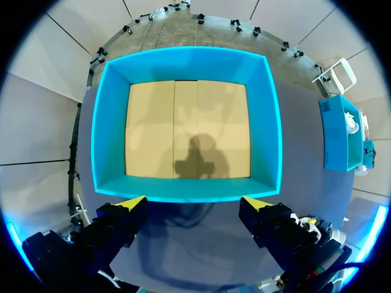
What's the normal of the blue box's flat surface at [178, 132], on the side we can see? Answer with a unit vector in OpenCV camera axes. [0.02, -0.03, -1.00]
